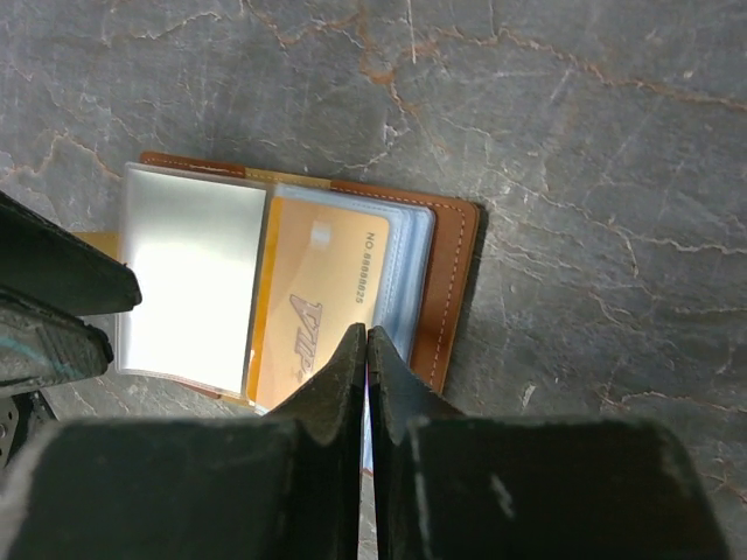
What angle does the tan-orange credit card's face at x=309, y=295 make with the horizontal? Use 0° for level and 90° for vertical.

0 degrees

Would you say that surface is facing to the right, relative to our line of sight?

No

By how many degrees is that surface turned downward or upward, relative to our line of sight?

7 degrees down

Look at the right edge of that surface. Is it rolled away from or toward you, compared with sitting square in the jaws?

Toward

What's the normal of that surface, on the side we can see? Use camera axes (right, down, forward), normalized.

(-0.53, 0.07, -0.85)

